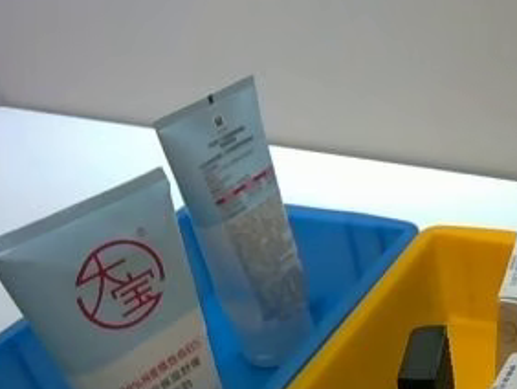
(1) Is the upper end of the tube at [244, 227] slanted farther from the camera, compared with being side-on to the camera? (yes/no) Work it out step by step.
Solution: Ends: upper [199, 85]; lower [286, 362]
Axis, lower to upper (right, down, forward): [-0.21, -0.82, -0.53]
Result: no
